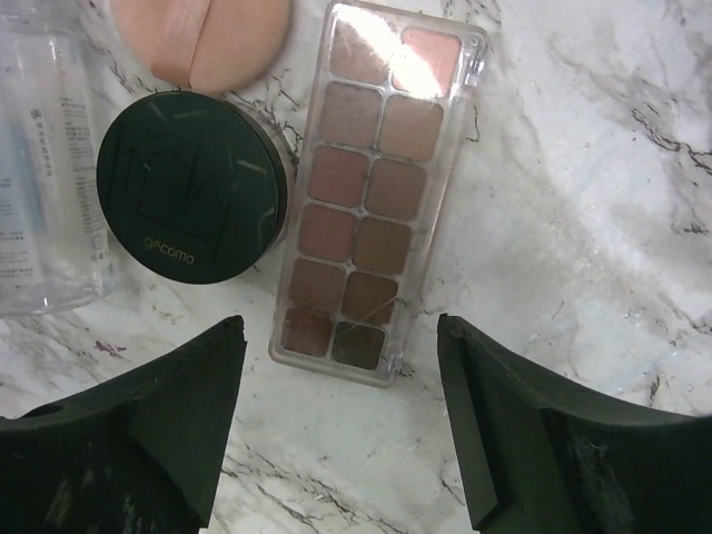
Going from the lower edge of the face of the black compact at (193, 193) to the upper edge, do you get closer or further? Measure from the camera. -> Closer.
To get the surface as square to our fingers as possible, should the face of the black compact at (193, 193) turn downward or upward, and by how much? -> Turn it down by 32°.
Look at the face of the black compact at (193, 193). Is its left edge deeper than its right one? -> Yes.
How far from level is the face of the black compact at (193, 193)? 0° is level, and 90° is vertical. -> 0°.
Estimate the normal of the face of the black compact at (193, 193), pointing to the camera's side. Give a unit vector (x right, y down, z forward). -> x=-0.11, y=0.29, z=-0.95
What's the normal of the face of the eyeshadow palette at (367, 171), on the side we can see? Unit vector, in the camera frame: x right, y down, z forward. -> x=-0.11, y=0.25, z=-0.96
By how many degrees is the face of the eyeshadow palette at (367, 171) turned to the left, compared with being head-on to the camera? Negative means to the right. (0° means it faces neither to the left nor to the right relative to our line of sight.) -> 5
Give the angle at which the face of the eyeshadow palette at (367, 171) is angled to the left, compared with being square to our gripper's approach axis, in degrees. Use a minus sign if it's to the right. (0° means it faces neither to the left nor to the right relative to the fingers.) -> 6
